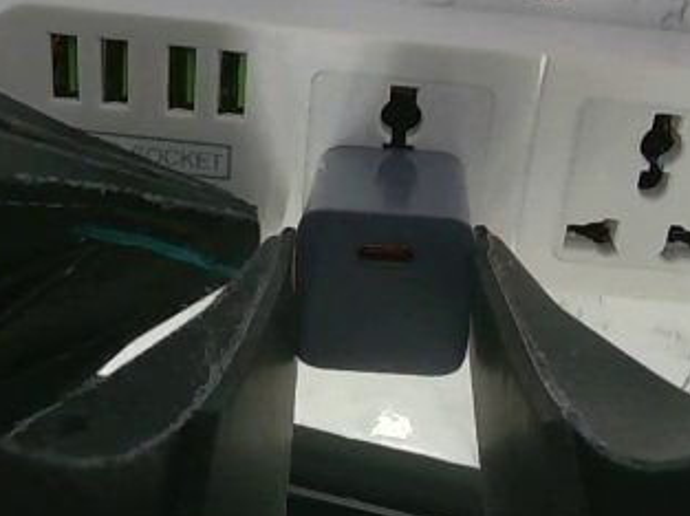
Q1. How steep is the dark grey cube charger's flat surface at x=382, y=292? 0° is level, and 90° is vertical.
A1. 7 degrees.

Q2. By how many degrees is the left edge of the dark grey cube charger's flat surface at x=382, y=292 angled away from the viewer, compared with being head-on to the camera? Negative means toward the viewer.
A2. 1

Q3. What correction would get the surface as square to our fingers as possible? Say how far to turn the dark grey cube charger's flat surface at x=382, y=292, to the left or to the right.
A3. 0 degrees.

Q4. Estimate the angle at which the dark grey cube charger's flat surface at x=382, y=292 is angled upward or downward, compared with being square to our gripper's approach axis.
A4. Upward by 37 degrees.

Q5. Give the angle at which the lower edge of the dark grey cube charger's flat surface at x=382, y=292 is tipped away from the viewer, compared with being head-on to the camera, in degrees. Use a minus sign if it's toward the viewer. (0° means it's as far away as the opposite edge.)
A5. 23

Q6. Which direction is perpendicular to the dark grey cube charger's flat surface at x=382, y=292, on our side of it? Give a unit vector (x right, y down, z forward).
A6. x=-0.05, y=0.35, z=-0.93

